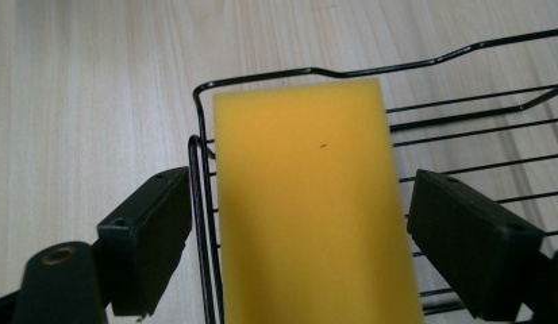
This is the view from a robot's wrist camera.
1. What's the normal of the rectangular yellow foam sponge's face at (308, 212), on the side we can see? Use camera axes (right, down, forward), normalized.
(-0.01, -0.21, -0.98)
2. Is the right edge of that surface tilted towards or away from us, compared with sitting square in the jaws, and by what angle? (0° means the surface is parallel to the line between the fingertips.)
3° towards us.
